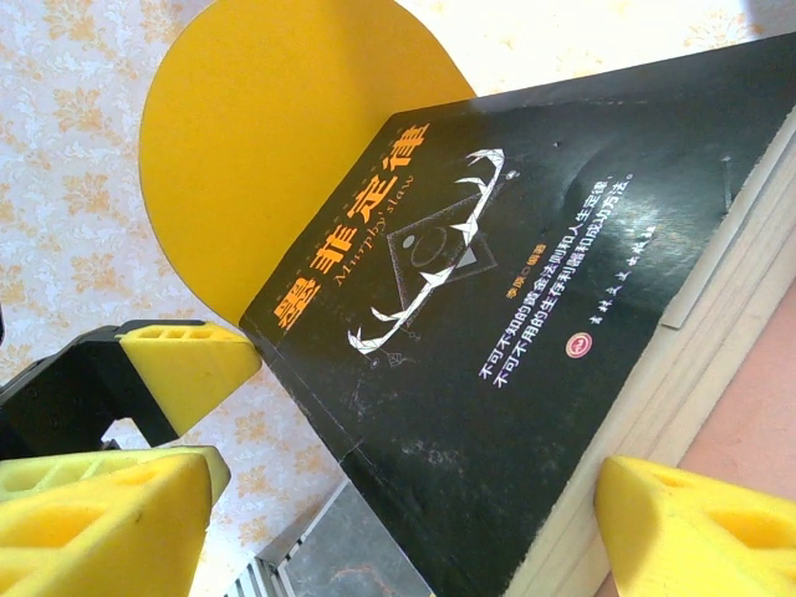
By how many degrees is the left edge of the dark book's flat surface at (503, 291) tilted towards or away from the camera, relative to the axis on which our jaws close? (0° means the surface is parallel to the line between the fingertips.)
Away by 41°.
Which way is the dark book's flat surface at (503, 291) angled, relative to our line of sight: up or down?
Up.
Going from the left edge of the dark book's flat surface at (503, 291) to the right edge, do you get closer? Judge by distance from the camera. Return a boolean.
True
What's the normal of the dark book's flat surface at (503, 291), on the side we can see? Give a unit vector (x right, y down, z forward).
[-0.67, -0.53, -0.52]
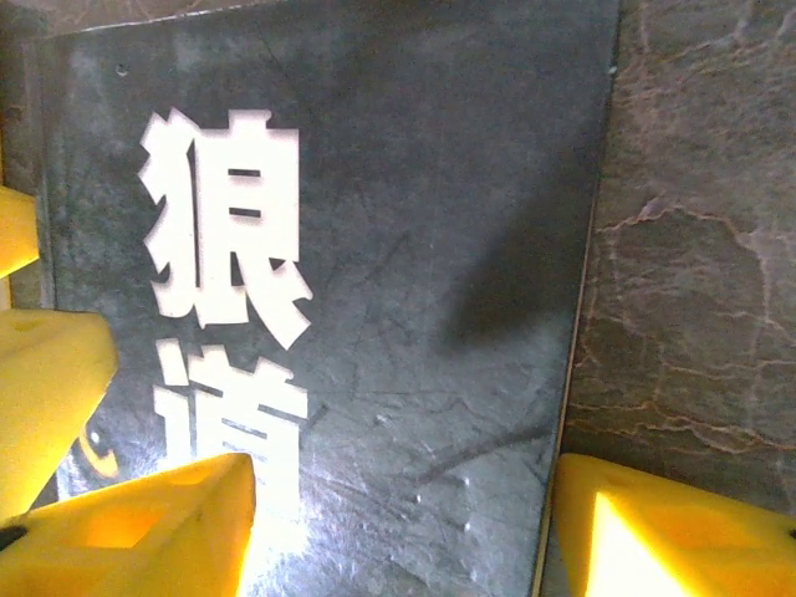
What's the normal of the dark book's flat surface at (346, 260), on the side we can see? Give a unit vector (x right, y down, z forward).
[-0.38, 0.16, -0.91]
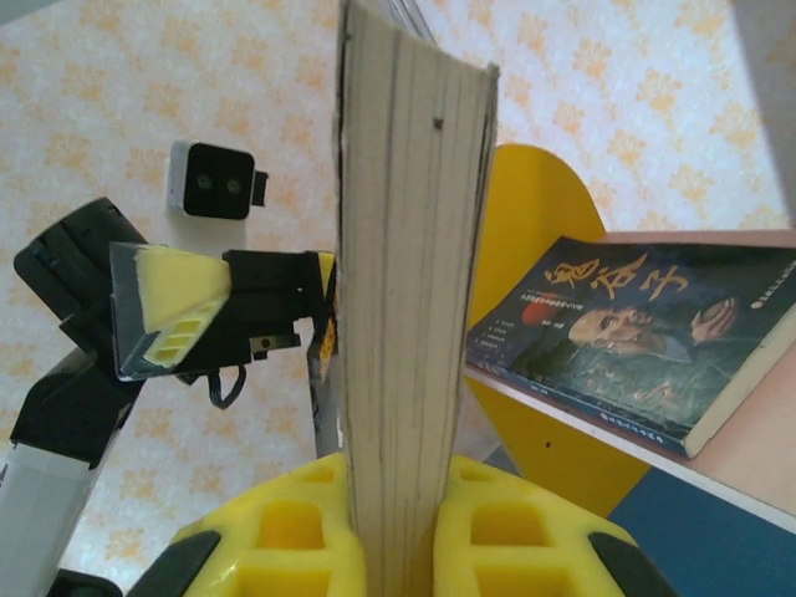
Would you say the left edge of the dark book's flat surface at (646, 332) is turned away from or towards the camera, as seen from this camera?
Away.
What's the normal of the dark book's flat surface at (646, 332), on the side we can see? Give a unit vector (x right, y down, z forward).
[-0.55, -0.76, -0.34]
